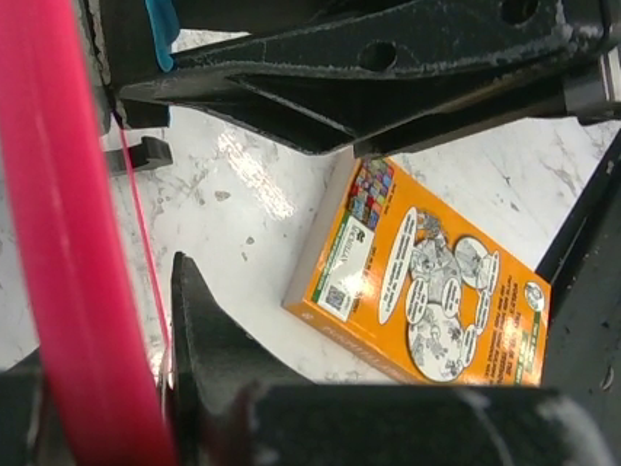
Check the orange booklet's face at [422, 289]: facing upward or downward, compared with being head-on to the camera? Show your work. Normal (right, down, forward): (0.59, -0.23, -0.77)
Result: Up.
